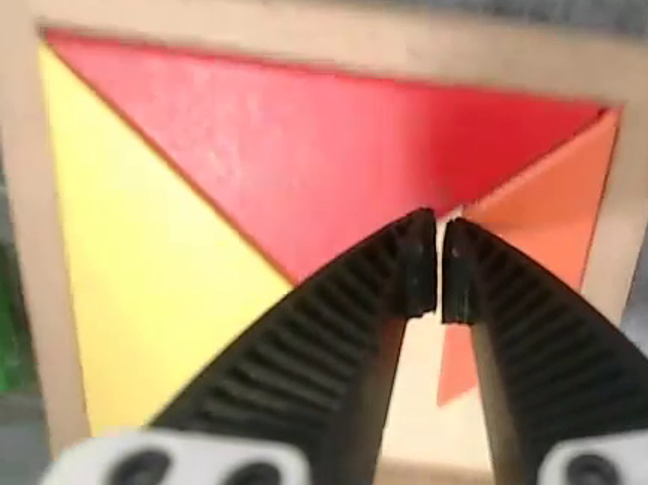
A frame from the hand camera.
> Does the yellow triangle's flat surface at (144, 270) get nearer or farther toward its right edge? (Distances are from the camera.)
nearer
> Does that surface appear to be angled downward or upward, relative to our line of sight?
downward
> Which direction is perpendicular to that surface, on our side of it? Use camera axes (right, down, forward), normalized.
x=-0.22, y=0.55, z=-0.80
